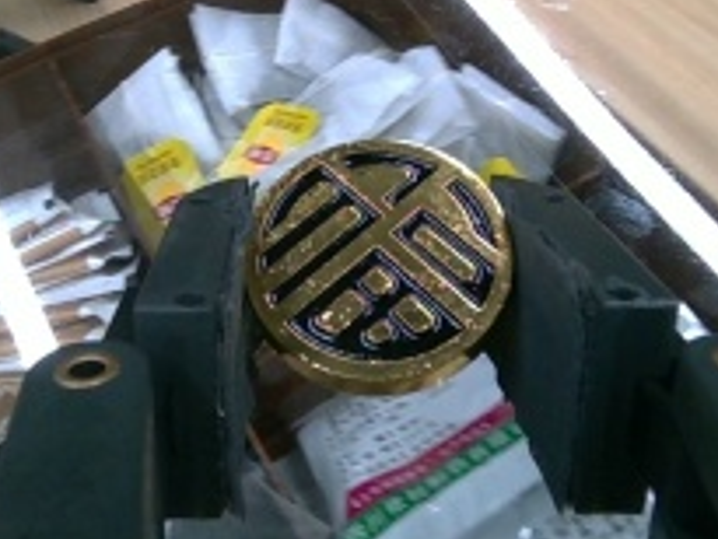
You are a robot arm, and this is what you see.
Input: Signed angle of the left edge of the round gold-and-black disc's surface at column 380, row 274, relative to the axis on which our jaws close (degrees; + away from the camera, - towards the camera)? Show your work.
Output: Normal (right, down, forward): [-0.05, -0.38, -0.92]
Line between the fingertips: [1.00, 0.00, 0.08]
Result: 7
